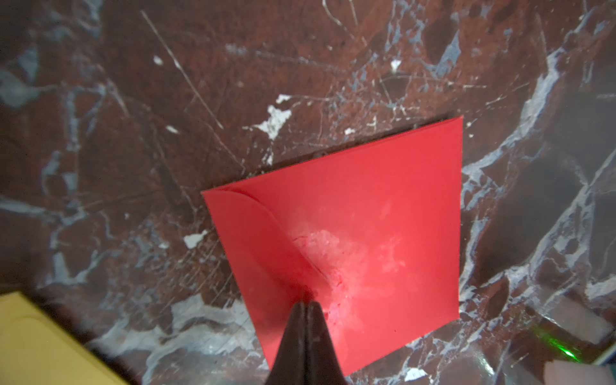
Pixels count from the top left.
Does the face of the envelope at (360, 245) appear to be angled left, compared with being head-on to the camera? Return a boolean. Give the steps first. Normal (right, down, forward): [0.27, 0.24, -0.93]
Result: False
